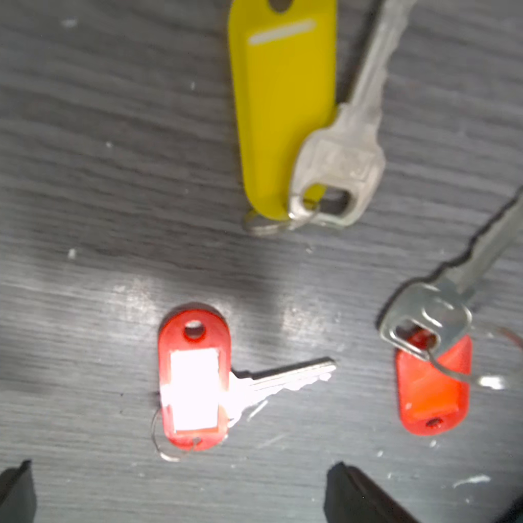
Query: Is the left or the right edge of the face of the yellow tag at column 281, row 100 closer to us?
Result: the left edge
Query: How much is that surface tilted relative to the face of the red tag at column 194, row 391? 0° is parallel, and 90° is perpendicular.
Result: 4 degrees
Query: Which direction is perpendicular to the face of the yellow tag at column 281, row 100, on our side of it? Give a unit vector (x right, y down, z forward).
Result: [0.29, 0.39, -0.87]
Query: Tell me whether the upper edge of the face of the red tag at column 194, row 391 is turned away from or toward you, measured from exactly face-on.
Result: toward me
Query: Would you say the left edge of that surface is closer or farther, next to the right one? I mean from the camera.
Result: closer
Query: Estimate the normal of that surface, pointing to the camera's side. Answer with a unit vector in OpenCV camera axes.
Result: [0.32, 0.33, -0.89]
